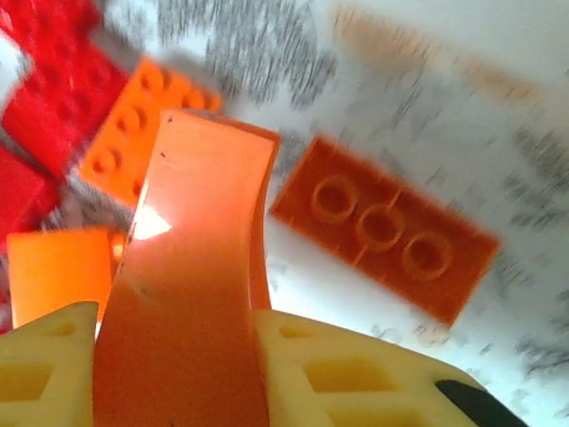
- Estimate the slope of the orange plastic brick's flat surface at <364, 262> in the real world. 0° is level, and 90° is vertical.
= 2°
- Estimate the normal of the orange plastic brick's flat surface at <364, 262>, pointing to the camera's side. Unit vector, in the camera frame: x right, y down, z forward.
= x=0.06, y=0.03, z=-1.00
